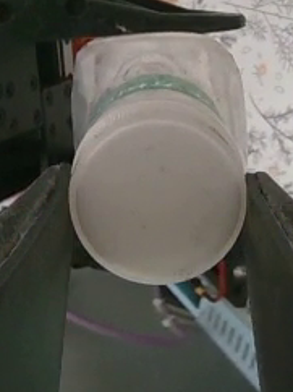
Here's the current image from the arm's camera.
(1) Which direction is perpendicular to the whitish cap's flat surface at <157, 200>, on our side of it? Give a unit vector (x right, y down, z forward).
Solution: x=-0.05, y=0.35, z=-0.94
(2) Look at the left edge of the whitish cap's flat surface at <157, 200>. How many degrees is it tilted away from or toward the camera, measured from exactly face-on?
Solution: 2° away
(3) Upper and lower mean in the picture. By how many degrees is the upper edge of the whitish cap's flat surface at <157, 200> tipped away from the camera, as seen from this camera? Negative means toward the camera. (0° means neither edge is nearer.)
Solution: -21
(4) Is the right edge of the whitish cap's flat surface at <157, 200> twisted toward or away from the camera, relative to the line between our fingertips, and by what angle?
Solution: 1° toward
